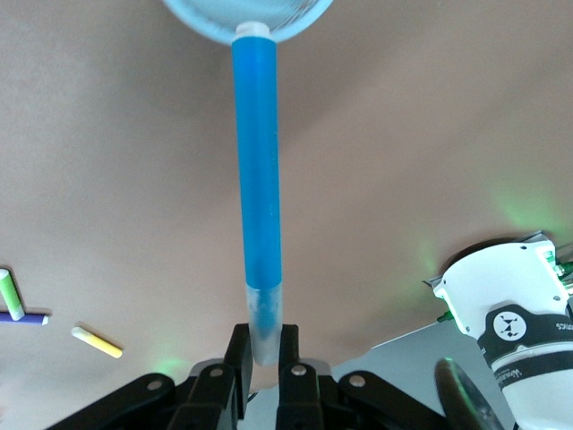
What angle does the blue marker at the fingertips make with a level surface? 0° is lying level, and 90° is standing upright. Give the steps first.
Ends: lower 267,365; upper 252,22
Axis, upper to lower (right, down, forward): (0.02, 0.97, 0.26)
Up: (0.09, 0.76, -0.65)
Result: 34°
